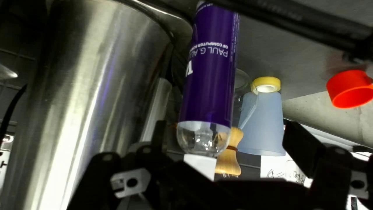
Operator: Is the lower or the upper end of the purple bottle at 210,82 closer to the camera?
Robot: Lower
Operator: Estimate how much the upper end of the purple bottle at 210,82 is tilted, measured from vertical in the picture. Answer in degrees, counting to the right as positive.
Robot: 8
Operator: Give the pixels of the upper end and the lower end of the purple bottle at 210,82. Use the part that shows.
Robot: 220,2 and 200,155
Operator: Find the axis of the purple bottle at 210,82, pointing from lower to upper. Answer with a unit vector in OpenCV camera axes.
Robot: [0.15, -0.95, 0.26]
